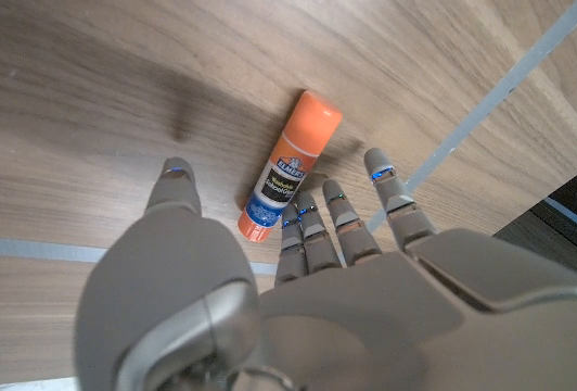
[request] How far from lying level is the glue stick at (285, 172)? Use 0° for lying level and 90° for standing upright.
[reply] 1 degree
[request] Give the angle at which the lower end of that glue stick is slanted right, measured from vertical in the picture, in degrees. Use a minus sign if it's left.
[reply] -30
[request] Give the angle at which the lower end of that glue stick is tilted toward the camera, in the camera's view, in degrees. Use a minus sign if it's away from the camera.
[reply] -26
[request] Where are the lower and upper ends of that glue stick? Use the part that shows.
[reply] (248, 237) and (326, 101)
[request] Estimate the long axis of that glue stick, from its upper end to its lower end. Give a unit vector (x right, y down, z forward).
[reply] (-0.49, 0.74, 0.46)
